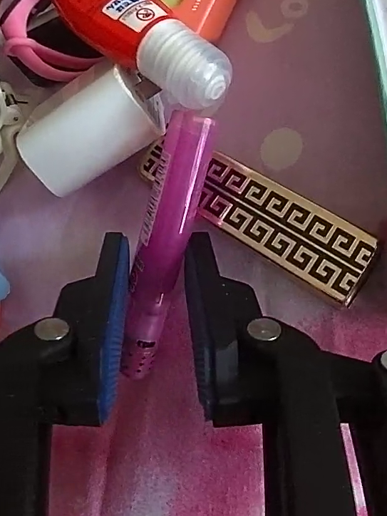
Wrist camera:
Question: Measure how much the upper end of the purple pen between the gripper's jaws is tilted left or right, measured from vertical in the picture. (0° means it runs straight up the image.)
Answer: 14° right

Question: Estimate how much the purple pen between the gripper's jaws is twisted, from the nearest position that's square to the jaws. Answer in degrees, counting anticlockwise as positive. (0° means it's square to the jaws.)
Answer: -13

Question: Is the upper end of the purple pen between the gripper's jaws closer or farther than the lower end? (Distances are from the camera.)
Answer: Closer

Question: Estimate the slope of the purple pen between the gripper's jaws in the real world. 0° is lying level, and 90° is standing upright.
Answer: 18°

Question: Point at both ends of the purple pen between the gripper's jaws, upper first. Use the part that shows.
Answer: (196,111) and (129,377)

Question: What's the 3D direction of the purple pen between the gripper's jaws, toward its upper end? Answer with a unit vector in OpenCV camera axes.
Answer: (0.24, -0.93, -0.26)

